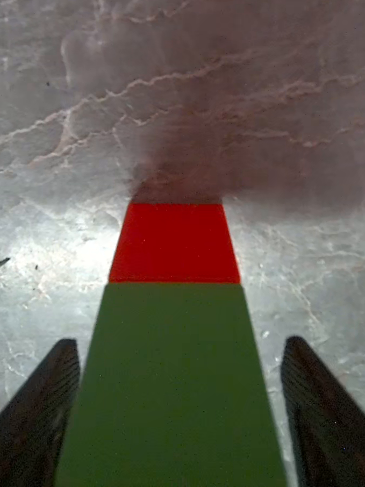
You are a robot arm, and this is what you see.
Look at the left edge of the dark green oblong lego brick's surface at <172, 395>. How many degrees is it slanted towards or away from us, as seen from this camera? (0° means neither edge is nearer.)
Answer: Towards by 1°
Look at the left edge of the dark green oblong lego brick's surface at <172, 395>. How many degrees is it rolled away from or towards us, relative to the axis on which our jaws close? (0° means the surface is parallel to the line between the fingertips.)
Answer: Towards by 1°
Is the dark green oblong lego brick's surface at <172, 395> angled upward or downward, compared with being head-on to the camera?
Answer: Up
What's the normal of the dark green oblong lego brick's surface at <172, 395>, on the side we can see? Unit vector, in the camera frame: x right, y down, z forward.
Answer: [0.03, -0.76, -0.65]
